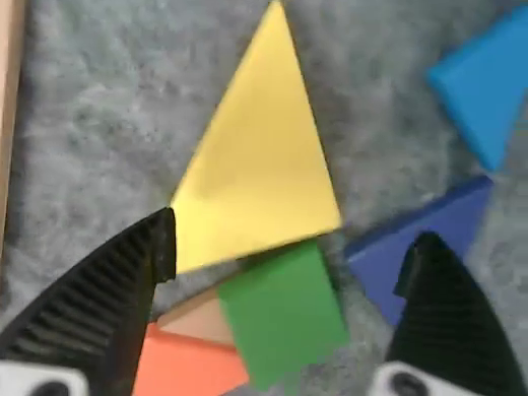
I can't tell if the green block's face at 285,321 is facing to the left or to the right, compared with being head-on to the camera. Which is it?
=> Right.
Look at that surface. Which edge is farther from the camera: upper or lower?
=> Lower.
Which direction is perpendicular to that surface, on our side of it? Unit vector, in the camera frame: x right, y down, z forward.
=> (0.20, 0.44, -0.88)
